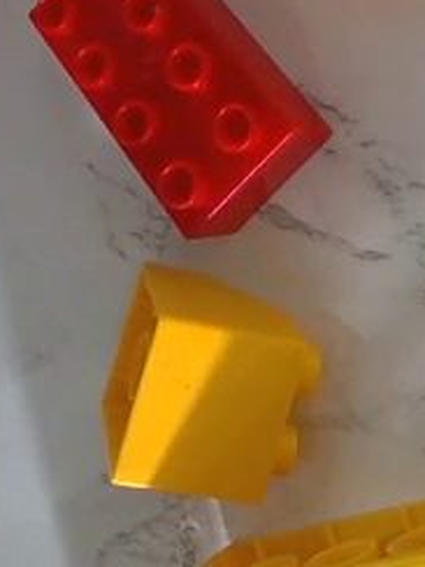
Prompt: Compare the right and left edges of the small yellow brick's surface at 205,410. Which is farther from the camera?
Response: the right edge

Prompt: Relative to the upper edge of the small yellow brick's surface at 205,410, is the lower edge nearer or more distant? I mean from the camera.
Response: more distant

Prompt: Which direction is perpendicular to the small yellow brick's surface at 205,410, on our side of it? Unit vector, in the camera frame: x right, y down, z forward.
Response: [0.19, 0.33, -0.92]

